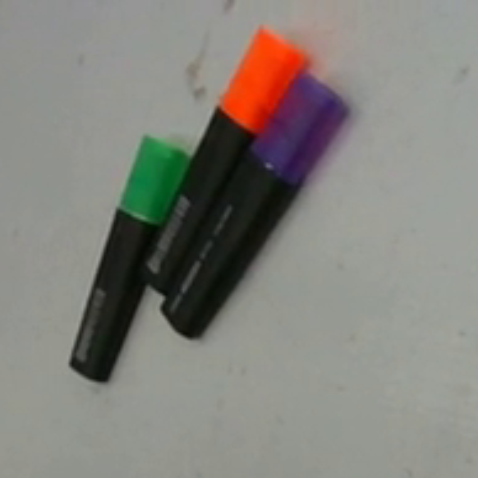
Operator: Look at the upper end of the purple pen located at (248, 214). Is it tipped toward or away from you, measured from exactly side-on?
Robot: toward
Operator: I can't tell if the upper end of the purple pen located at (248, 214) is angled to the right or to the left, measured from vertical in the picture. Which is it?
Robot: right
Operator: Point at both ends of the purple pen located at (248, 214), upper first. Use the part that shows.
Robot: (325, 86) and (178, 331)
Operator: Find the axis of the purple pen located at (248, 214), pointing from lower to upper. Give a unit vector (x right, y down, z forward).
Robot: x=0.52, y=-0.82, z=-0.22
